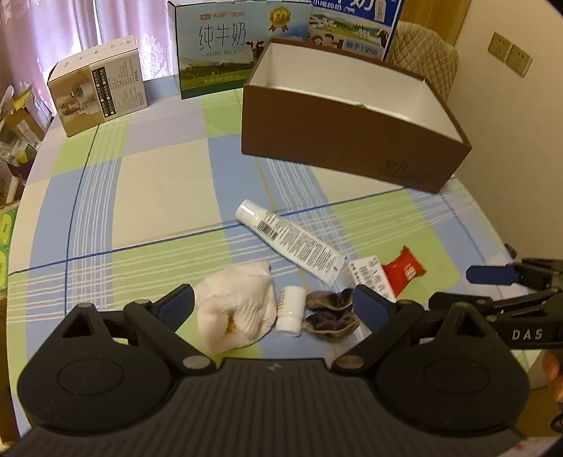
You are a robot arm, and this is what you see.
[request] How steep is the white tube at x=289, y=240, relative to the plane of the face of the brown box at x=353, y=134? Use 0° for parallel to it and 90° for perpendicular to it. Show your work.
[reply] Ends: right x=339, y=273; left x=238, y=206
Axis, left to right (right, down, forward): x=0.83, y=0.56, z=-0.03
Other normal: x=-0.12, y=0.84, z=-0.53
Result: 23 degrees
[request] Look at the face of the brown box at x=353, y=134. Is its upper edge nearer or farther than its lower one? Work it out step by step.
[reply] Normal (right, down, forward): x=-0.12, y=0.84, z=-0.53
Result: nearer
